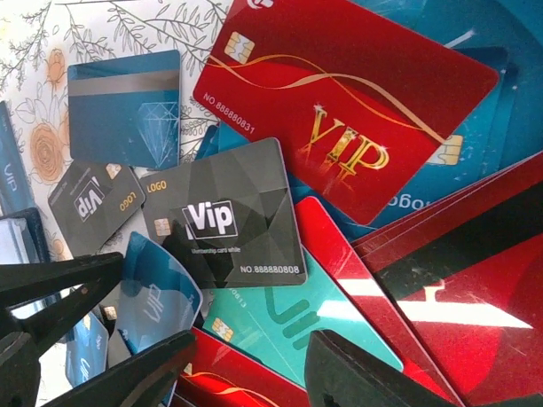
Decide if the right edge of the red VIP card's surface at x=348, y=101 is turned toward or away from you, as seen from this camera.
toward

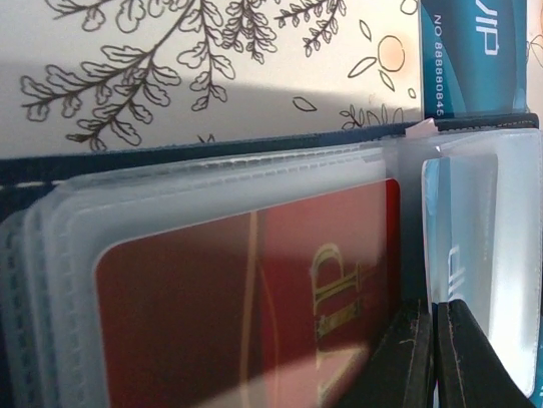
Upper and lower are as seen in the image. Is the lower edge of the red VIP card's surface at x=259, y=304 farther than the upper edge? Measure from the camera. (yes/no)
yes

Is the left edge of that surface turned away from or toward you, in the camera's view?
toward

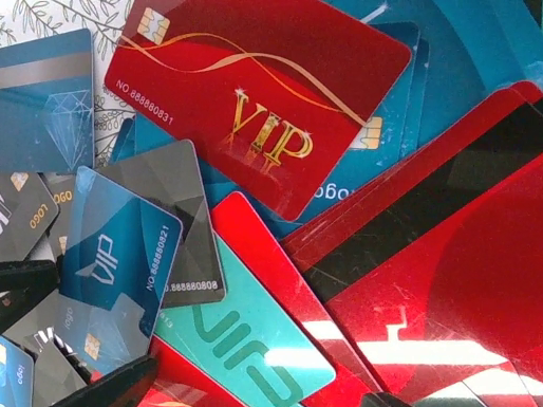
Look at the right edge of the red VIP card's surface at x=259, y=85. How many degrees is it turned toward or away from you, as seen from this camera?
22° toward

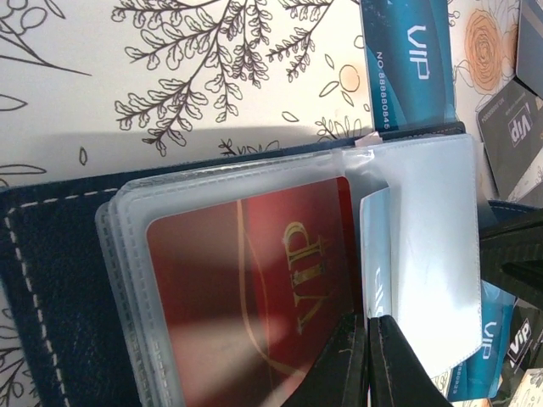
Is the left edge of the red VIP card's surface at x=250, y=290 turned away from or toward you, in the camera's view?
toward

